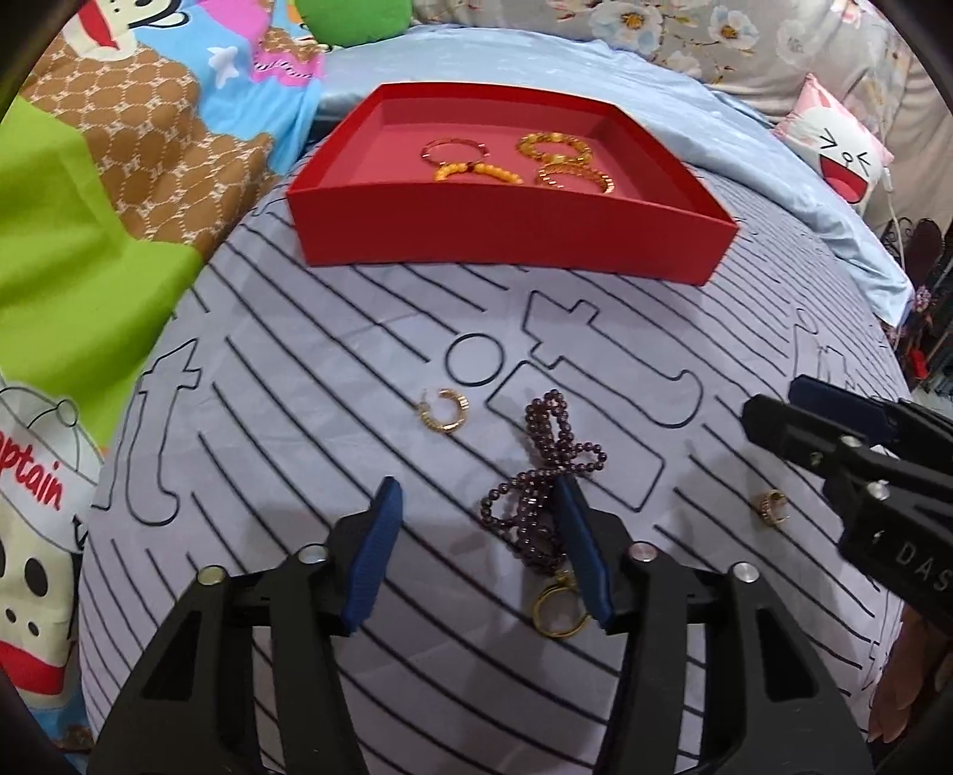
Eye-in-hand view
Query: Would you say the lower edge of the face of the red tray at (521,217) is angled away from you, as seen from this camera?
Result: yep
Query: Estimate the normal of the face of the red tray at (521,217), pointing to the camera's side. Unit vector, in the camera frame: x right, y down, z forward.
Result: [0.02, 0.88, -0.48]
